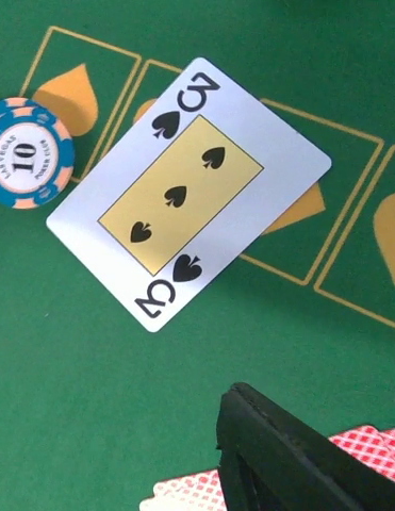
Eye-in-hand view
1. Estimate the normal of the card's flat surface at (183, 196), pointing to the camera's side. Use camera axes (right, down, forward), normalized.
[0.02, -0.02, -1.00]
